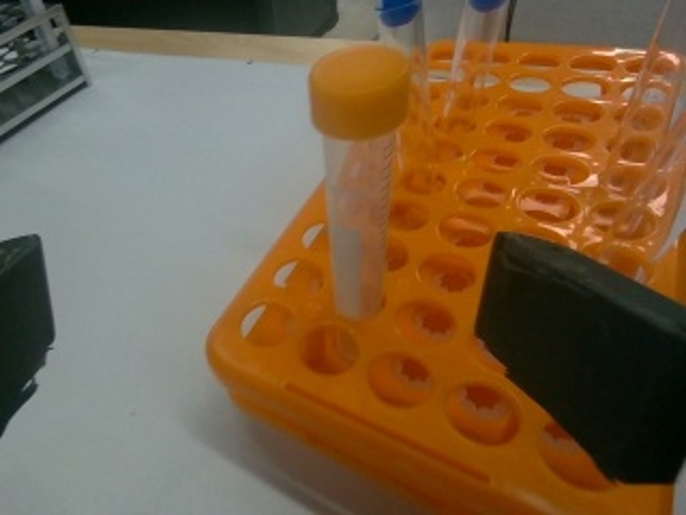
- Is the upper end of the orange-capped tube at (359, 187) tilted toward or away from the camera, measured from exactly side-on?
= Toward.
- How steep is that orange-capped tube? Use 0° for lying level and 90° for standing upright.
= 86 deg.
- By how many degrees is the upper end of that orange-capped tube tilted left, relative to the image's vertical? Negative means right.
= -1
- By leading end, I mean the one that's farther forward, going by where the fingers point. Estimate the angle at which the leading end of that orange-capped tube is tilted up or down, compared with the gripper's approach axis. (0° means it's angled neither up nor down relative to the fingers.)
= 58 deg down.
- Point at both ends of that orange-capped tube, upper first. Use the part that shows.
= (360, 45) and (357, 318)
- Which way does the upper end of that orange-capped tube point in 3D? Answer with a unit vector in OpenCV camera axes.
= (-0.02, -0.63, -0.77)
